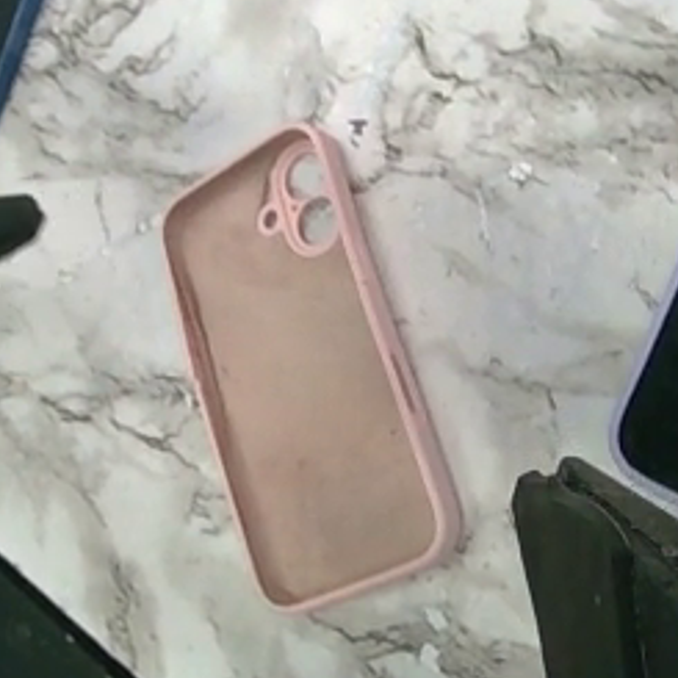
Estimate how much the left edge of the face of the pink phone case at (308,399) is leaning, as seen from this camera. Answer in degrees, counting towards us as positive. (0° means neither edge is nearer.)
-35
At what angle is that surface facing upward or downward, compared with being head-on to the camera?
Up by 3 degrees.
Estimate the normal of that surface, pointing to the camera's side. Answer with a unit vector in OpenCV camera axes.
x=-0.55, y=-0.08, z=-0.83
